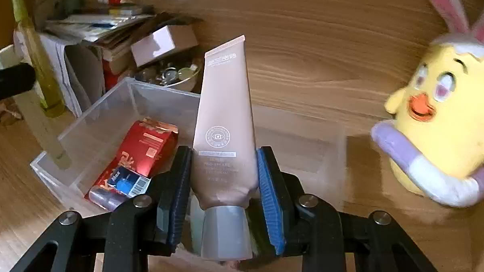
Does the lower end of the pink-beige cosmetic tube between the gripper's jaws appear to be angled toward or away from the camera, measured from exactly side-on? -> toward
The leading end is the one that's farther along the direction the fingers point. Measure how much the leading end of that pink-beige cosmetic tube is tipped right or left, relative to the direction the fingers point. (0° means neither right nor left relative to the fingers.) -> right by 1°
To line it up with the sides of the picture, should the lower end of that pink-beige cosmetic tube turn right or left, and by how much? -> turn it right by 1°
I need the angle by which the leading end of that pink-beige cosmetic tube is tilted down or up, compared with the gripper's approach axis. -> up by 31°
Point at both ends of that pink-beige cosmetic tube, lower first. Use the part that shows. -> (222, 260) and (225, 35)
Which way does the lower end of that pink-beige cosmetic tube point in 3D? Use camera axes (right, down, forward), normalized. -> (0.04, 0.83, -0.56)
